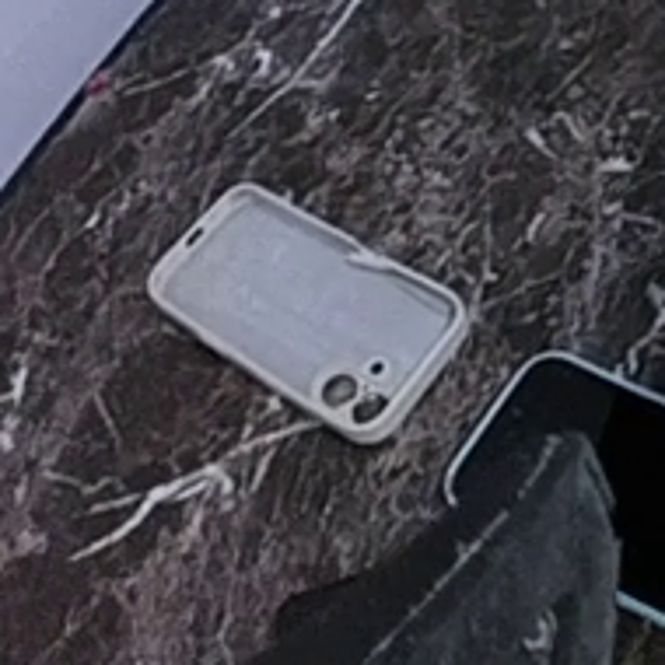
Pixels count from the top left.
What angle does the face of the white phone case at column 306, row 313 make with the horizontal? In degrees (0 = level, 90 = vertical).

1 deg

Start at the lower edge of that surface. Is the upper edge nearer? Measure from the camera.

no

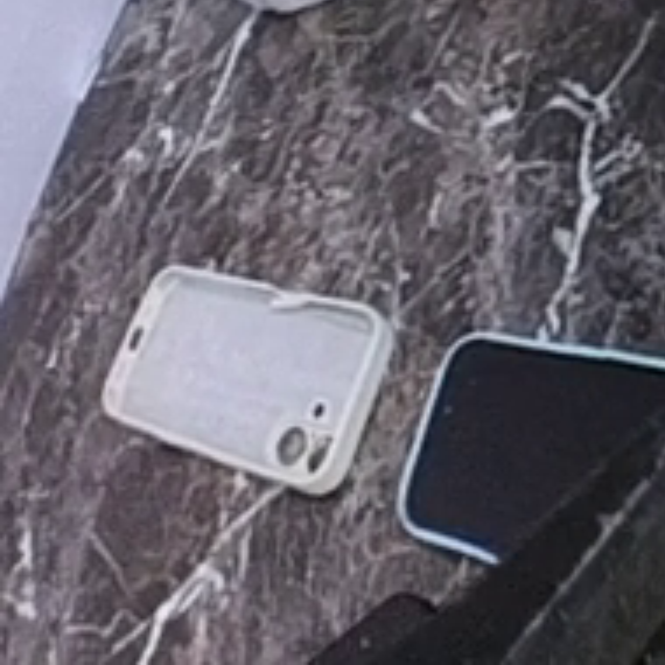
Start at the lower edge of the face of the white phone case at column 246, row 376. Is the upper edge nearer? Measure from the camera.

no

